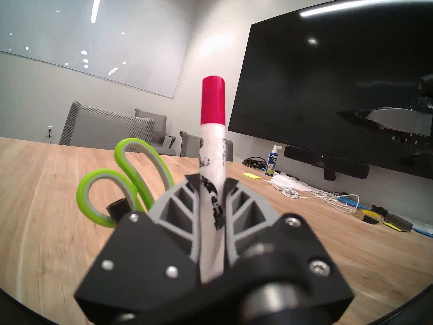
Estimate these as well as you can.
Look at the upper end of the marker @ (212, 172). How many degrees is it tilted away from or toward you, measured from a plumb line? away by 16°
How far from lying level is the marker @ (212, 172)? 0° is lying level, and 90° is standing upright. 69°
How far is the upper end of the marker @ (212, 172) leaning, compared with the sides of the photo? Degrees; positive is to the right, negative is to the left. -1
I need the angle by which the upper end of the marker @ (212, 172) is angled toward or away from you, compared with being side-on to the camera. away by 3°
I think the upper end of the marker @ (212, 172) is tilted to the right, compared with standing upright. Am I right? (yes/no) no
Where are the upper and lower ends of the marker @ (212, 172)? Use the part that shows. (211, 76) and (213, 282)
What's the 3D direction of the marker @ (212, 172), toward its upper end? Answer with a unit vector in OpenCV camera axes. [-0.01, -1.00, 0.09]
